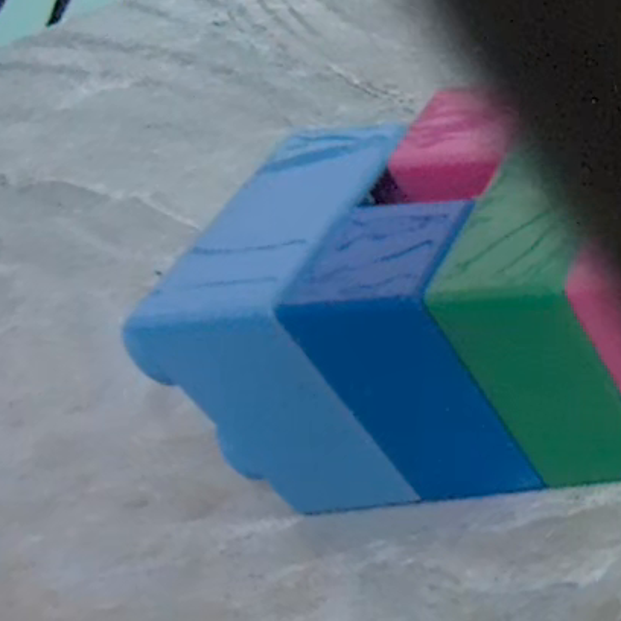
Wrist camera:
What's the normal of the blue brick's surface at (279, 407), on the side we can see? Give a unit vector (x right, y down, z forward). [-0.34, 0.50, -0.80]
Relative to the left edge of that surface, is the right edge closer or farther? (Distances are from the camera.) Closer.
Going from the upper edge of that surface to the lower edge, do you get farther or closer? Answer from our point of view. Farther.
